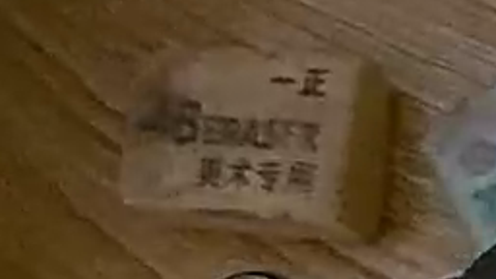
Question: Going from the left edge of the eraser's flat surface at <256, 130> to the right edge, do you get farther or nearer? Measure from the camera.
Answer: Nearer

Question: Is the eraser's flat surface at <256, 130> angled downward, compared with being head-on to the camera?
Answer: No

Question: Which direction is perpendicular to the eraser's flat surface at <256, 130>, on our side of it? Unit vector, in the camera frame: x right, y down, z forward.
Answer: (-0.53, -0.45, -0.72)

